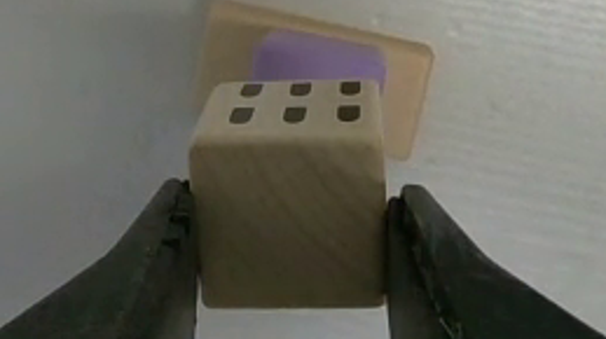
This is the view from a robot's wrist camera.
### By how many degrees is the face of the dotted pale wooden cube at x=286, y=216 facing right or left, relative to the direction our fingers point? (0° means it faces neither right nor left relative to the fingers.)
left by 4°

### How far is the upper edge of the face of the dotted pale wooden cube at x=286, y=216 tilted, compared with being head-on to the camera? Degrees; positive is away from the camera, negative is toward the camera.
-26

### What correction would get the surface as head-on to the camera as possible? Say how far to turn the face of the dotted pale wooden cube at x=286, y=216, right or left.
turn it right by 5°

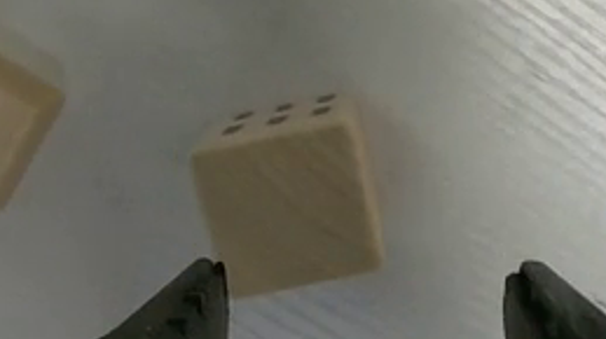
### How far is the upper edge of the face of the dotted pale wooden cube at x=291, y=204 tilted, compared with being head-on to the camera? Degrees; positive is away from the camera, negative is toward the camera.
-15

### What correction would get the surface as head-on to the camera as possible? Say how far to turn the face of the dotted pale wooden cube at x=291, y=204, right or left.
turn it right by 6°

